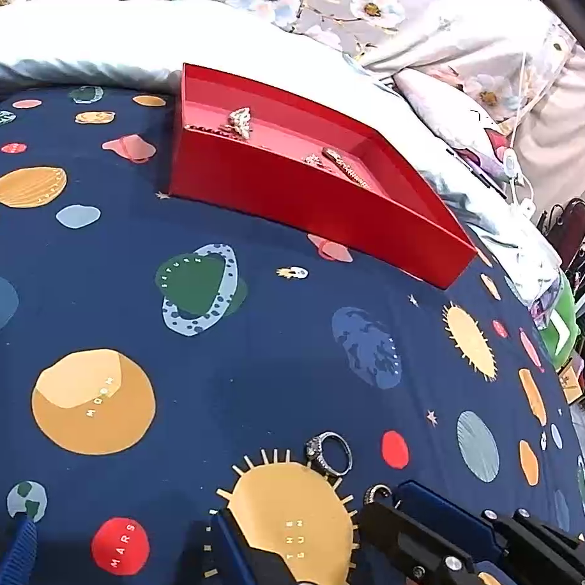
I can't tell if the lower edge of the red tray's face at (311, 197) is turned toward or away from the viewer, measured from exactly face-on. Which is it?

away from the viewer

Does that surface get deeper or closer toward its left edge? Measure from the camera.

closer

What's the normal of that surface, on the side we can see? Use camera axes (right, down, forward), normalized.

x=0.12, y=0.72, z=-0.68

